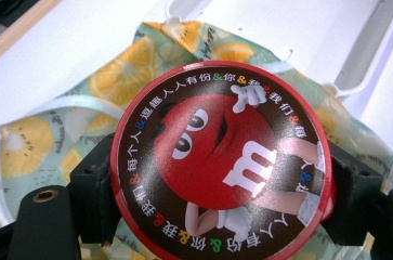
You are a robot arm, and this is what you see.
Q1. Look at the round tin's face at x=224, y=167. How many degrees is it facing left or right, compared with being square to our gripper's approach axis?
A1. 4 deg left

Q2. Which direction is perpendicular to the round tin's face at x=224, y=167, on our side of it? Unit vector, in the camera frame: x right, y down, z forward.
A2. x=-0.04, y=-0.28, z=-0.96

